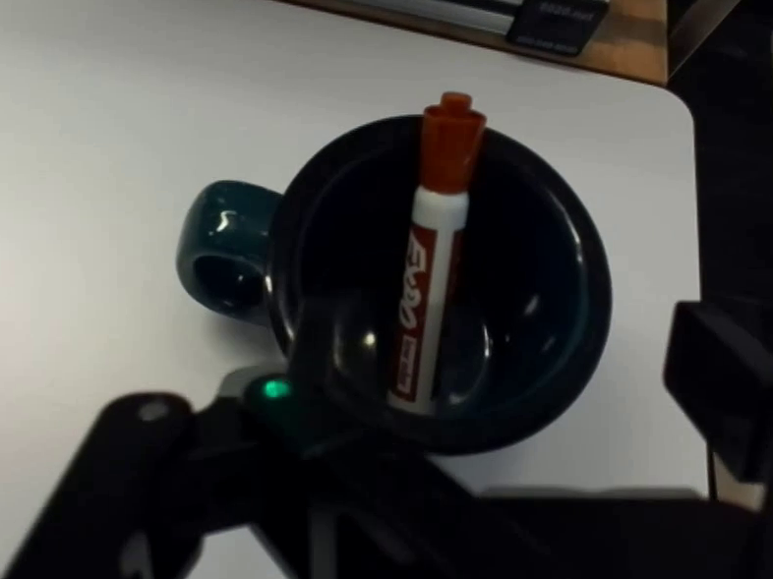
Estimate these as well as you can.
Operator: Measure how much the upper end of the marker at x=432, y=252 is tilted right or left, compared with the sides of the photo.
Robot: 11 degrees right
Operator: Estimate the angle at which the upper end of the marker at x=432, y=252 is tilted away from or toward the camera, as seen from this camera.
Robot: 26 degrees toward
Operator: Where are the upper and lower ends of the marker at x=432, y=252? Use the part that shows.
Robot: x=462, y=93 and x=402, y=410
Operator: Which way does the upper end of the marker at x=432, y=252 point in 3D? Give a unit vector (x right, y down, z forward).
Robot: [0.14, -0.87, -0.48]
